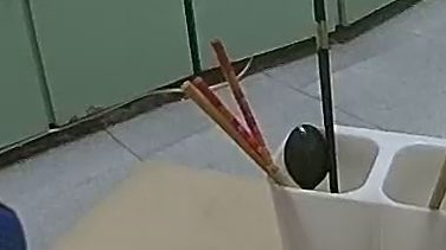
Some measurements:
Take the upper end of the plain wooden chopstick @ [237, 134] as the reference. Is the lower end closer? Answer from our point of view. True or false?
false
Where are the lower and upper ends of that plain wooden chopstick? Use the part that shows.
[289, 187] and [186, 80]
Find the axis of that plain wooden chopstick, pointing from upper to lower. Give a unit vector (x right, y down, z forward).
[0.59, 0.62, 0.51]
